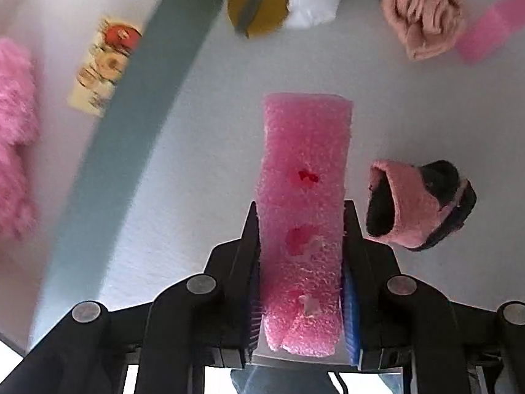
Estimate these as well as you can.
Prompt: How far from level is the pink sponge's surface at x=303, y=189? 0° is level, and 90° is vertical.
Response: 22 degrees

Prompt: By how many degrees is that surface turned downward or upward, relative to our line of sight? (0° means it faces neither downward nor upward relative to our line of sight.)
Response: upward by 20 degrees

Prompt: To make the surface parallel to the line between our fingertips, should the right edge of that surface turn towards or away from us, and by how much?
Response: turn it away from us by 4 degrees

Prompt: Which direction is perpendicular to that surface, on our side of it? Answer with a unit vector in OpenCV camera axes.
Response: (-0.15, -0.32, -0.94)

